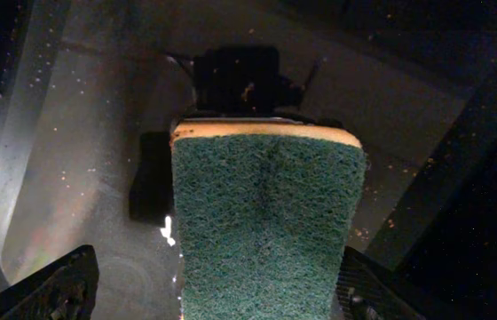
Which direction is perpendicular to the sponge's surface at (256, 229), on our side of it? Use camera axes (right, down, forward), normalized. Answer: (0.04, 0.33, -0.94)
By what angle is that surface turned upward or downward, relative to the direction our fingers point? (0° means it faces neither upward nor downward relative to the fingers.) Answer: up by 7°
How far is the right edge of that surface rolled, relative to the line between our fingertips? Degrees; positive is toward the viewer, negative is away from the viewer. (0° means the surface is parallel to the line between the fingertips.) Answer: 4
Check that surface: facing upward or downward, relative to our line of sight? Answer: down
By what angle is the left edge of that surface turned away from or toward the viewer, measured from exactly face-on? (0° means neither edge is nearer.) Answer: toward by 3°
